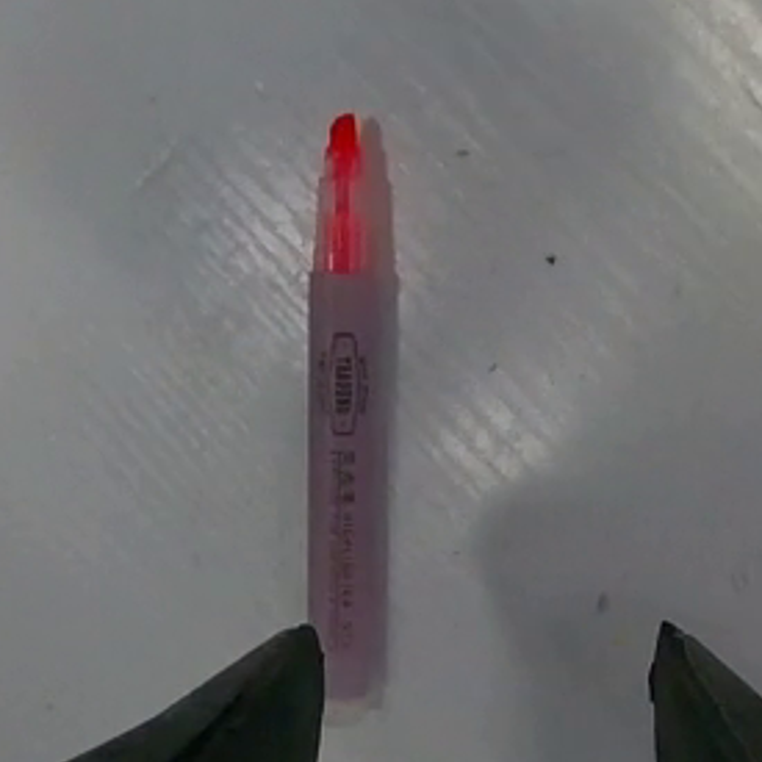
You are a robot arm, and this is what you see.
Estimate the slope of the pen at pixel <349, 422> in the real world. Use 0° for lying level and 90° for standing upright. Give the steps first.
Ends: upper <351, 115>; lower <347, 716>
Axis, lower to upper (right, down, forward): [0.02, -0.99, -0.14]
Up: [-0.34, 0.08, -0.94]
Result: 2 deg
